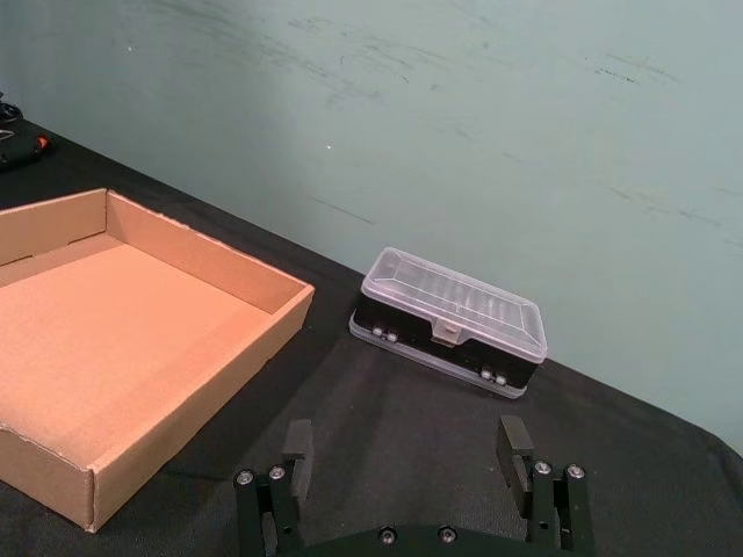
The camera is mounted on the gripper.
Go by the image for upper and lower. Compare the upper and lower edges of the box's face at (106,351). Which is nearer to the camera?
the lower edge
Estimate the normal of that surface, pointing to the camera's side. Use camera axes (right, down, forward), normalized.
[0.31, -0.84, -0.45]
